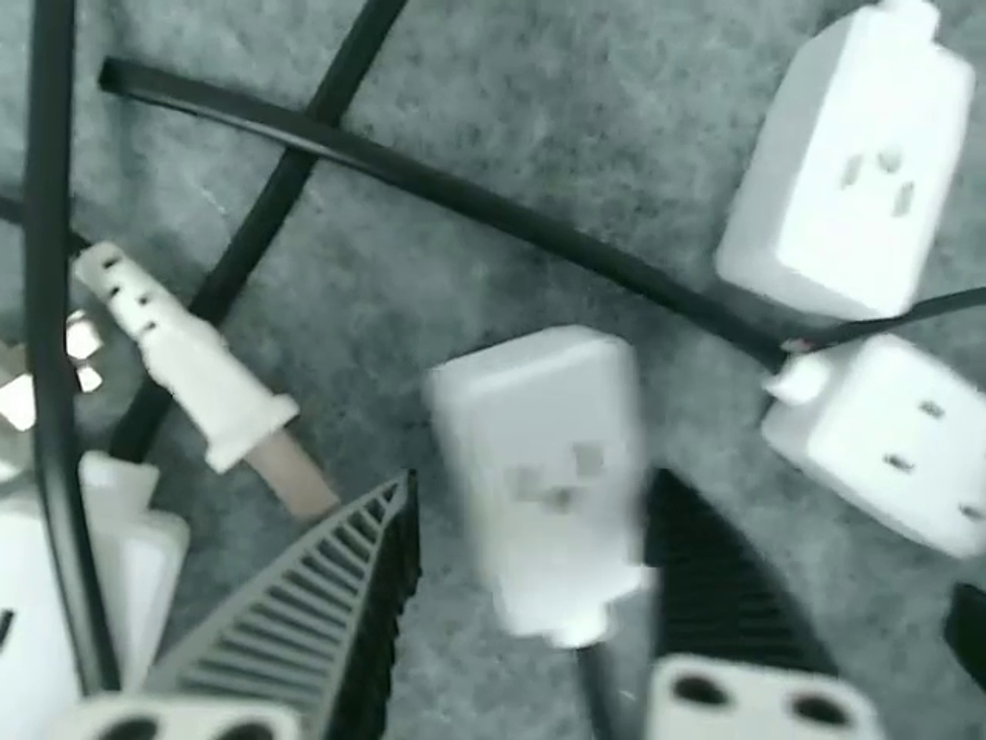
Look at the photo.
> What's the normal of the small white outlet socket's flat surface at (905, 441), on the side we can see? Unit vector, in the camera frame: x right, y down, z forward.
x=0.13, y=0.09, z=-0.99
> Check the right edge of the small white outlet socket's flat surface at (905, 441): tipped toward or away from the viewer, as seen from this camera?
away
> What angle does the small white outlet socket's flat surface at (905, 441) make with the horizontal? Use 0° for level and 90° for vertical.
8°
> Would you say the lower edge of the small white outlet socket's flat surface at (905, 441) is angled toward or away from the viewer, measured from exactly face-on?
away
